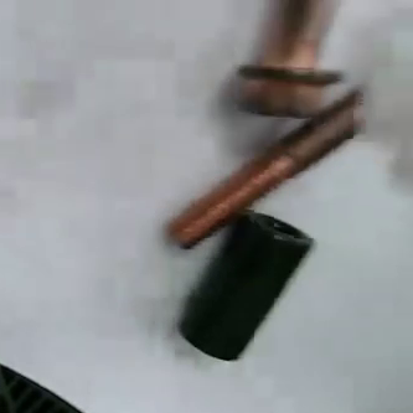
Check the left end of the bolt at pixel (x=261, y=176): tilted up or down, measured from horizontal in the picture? down
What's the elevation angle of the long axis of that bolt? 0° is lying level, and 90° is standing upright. 7 deg
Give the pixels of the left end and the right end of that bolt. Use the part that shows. (x=170, y=241) and (x=366, y=100)
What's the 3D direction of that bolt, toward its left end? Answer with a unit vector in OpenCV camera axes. x=-0.80, y=0.60, z=0.05
